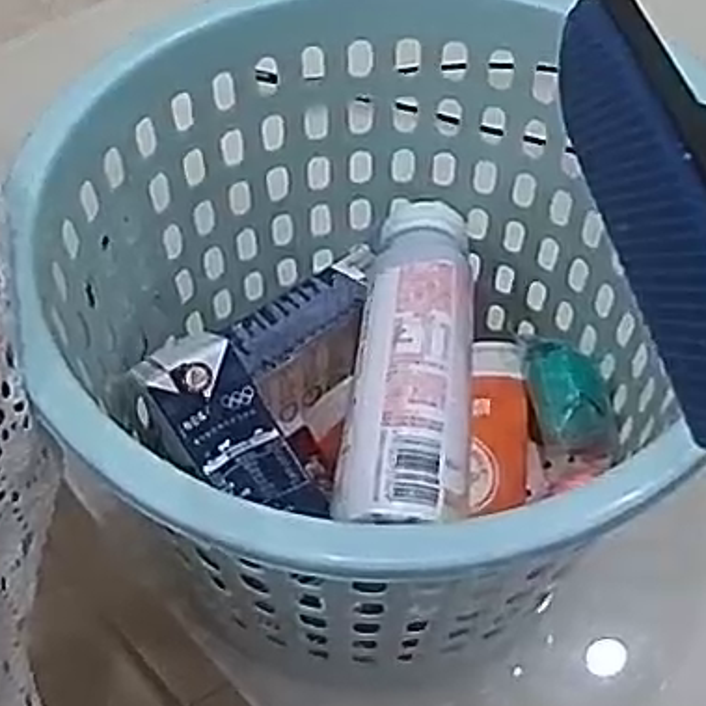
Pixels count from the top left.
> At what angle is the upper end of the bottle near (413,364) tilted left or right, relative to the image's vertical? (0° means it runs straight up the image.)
right by 7 degrees
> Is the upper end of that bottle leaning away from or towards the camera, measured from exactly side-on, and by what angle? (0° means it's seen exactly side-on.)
away by 40 degrees
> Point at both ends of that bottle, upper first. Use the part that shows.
(430,201) and (392,525)
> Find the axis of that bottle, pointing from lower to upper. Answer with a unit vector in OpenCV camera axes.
(0.12, -0.77, 0.63)
